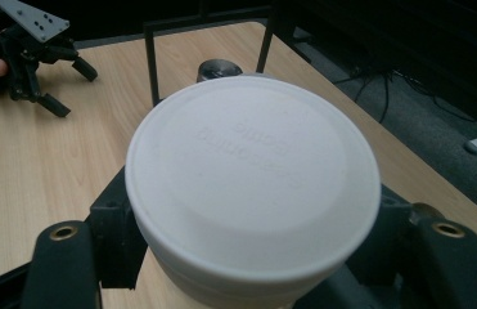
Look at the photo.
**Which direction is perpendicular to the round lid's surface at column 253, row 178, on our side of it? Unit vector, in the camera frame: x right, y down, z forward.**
x=0.10, y=-0.59, z=-0.80

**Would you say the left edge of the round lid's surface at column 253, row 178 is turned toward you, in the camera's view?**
yes

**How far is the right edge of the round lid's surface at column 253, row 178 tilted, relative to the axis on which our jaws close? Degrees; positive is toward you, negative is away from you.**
0

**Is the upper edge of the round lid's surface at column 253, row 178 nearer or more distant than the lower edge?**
more distant

